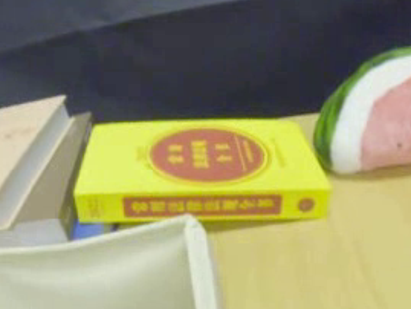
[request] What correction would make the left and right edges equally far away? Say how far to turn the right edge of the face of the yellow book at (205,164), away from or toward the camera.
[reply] turn it toward the camera by 2°
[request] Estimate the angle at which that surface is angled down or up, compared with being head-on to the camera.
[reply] up by 59°
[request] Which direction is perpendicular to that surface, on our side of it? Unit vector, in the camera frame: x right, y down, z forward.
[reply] x=0.02, y=-0.87, z=-0.50
